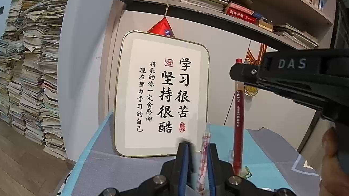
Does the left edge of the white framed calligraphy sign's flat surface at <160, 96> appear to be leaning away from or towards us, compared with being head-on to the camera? towards
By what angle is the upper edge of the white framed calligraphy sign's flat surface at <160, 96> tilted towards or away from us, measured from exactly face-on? 4 deg away
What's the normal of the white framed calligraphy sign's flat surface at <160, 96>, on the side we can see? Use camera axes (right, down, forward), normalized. (0.35, -0.05, -0.93)
